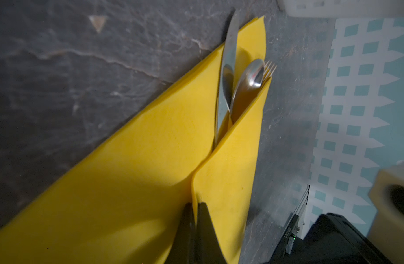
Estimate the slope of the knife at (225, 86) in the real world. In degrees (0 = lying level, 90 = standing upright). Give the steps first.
Ends: upper (234, 10); lower (218, 147)
Axis, lower to upper (right, down, forward): (0.12, -0.99, -0.07)
Up: (0.73, 0.16, -0.67)
Result: 1°.
